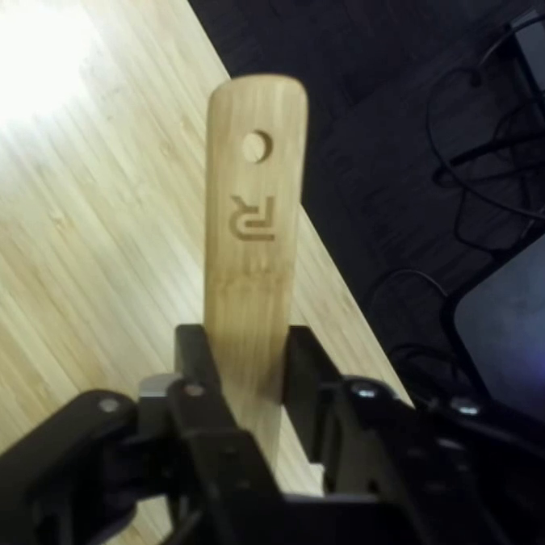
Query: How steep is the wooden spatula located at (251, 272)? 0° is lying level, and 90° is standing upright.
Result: 11 degrees
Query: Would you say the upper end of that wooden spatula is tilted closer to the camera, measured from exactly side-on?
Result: yes
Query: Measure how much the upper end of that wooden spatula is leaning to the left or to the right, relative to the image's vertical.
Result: 0 degrees
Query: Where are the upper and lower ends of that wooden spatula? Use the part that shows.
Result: (251, 75) and (250, 464)
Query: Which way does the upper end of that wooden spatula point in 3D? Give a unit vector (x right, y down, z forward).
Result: [0.01, -0.97, -0.23]
